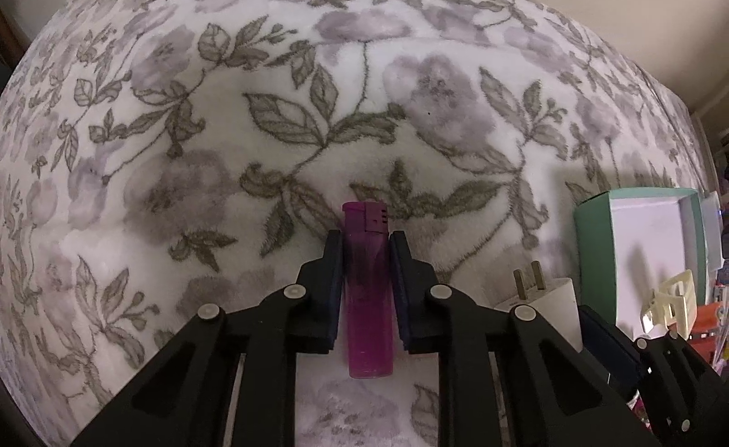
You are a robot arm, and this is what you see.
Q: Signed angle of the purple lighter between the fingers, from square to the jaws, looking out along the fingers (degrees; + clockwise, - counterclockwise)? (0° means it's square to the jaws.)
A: -2
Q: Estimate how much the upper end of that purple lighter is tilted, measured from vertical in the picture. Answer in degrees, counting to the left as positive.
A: 2
